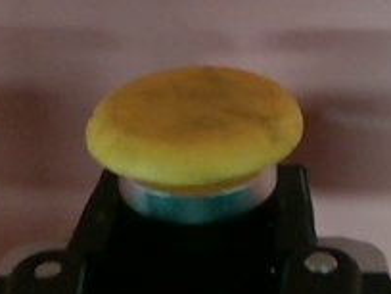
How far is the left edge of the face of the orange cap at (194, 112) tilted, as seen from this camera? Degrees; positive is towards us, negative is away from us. -8
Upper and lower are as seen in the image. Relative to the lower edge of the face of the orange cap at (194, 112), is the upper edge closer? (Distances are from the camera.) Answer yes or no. no
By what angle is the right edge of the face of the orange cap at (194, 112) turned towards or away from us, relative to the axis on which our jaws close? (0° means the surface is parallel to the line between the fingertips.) towards by 1 degree
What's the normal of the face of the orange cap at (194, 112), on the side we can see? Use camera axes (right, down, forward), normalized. x=-0.07, y=-0.82, z=-0.57
